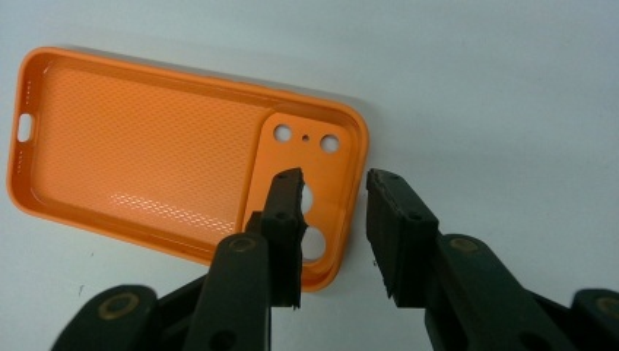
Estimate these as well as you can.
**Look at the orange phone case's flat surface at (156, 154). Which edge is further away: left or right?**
left

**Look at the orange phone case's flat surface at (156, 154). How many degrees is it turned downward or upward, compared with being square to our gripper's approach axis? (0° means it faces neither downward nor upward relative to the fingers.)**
up by 13 degrees

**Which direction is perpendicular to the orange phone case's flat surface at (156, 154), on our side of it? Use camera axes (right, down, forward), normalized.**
(-0.12, 0.08, -0.99)

